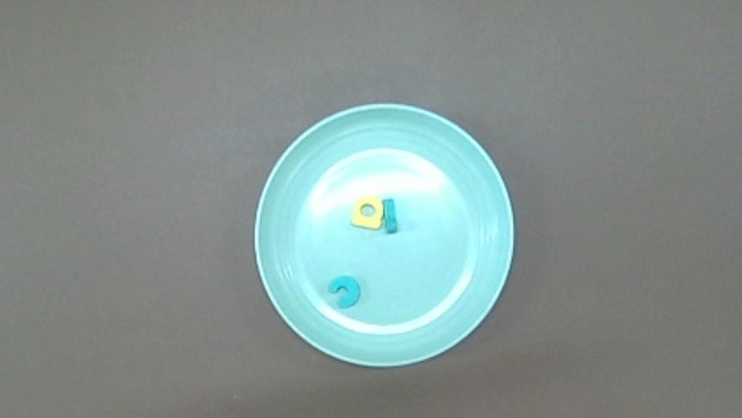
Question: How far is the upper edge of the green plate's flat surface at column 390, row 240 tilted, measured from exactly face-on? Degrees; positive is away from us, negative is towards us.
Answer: 0

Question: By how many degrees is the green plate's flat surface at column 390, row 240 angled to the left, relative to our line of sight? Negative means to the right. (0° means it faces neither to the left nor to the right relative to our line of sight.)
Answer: -3

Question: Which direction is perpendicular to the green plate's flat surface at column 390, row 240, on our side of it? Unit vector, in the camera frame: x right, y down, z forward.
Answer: x=0.03, y=-0.05, z=-1.00

